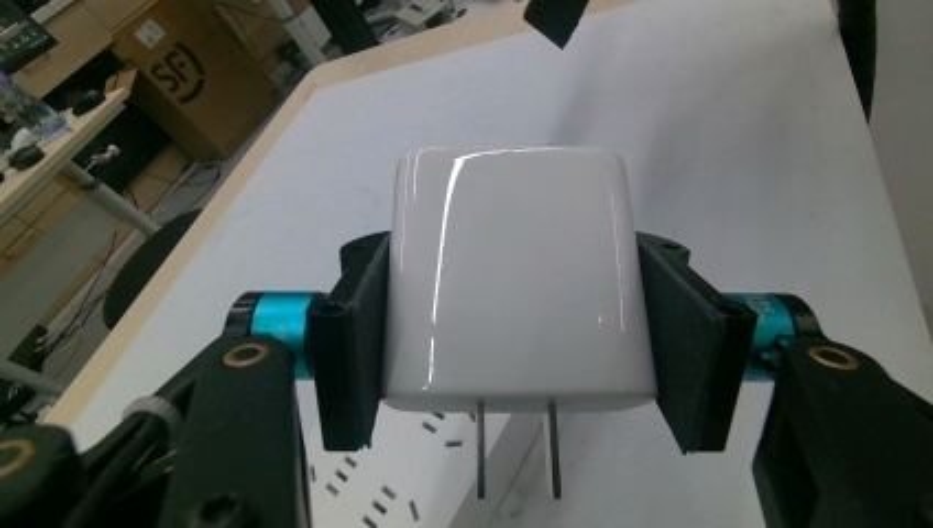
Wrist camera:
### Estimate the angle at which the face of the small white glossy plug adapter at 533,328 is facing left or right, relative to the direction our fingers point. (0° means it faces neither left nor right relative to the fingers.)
Left by 13°

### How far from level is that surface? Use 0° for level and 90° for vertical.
30°

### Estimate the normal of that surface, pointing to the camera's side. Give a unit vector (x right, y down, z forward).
(-0.19, -0.20, -0.96)

